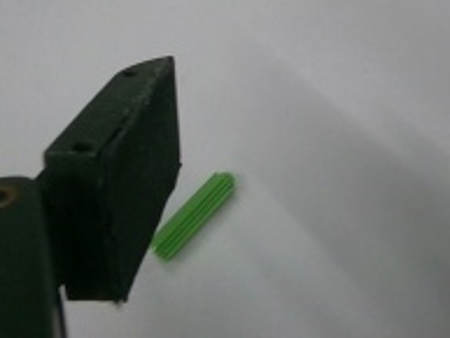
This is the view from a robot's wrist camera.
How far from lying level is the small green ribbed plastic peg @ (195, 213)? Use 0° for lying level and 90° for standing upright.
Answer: 1 degree.
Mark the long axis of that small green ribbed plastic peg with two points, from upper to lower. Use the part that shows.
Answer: (232, 174) and (156, 254)
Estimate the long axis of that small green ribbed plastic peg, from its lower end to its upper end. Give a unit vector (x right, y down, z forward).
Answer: x=0.69, y=-0.72, z=0.05
